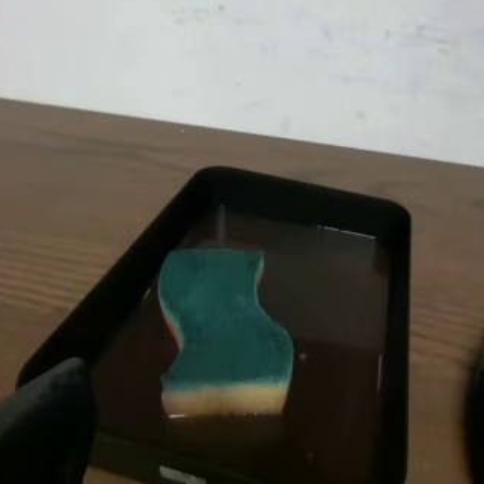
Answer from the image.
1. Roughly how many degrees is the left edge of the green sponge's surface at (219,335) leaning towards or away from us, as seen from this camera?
1° towards
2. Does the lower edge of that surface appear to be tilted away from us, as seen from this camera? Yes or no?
No
